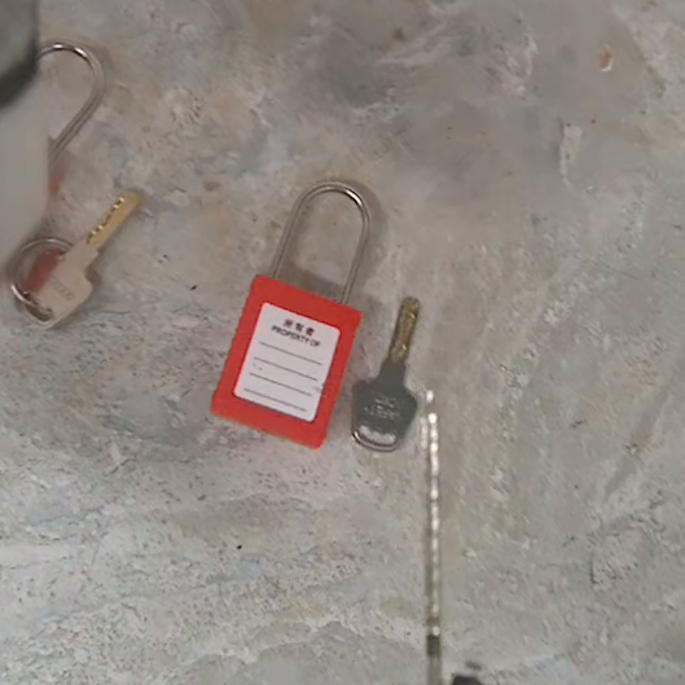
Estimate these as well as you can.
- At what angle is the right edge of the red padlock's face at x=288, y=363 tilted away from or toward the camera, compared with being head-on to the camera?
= 4° away.
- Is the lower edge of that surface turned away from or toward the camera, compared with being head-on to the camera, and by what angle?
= 7° toward.
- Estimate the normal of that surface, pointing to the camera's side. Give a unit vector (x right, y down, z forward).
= (0.13, -0.14, -0.98)
